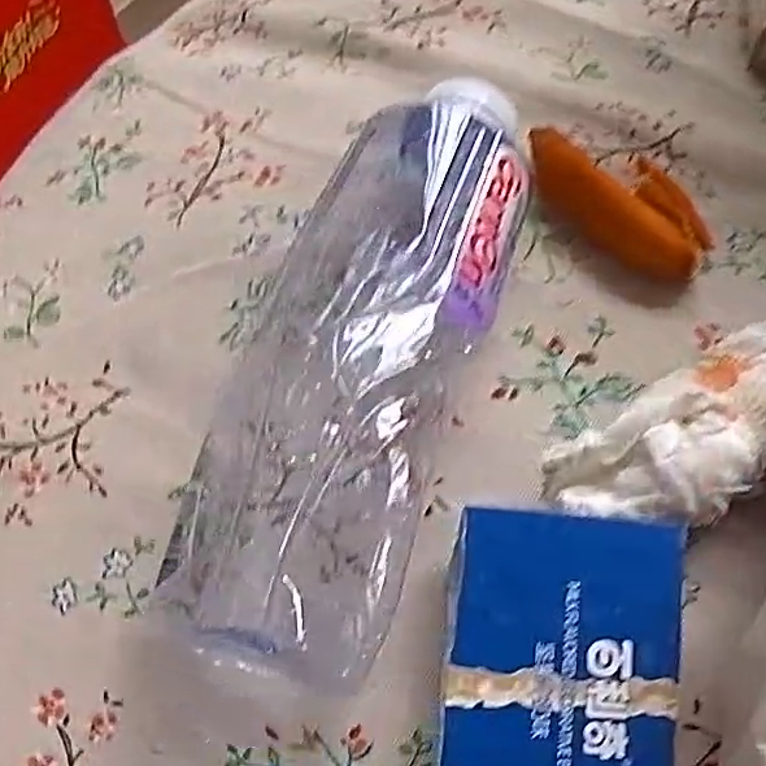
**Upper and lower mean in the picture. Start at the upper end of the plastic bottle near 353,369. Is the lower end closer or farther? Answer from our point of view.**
closer

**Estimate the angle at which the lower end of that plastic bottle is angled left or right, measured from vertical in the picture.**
left by 20 degrees

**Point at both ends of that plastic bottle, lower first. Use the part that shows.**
260,671 and 474,78

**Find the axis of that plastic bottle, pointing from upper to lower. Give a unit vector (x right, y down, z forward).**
[-0.29, 0.87, -0.40]

